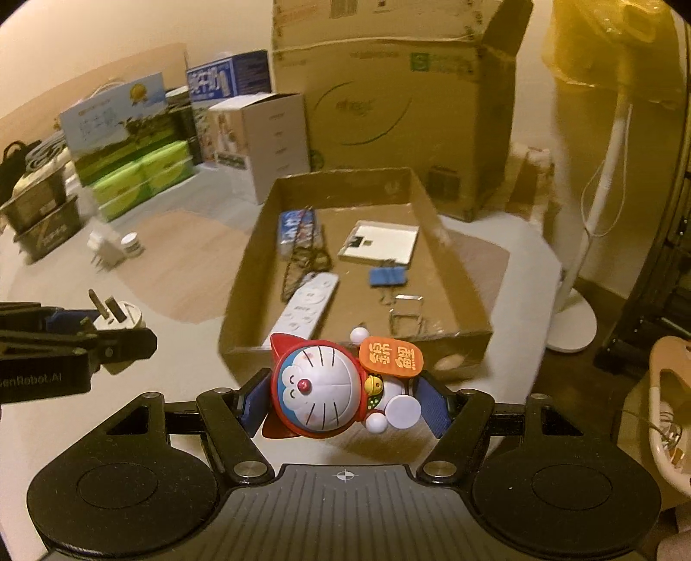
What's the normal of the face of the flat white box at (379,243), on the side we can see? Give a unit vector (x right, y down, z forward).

(-0.10, -0.75, -0.65)

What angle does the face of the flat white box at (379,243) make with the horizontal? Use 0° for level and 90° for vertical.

3 degrees

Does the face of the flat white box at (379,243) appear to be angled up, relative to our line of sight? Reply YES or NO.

YES

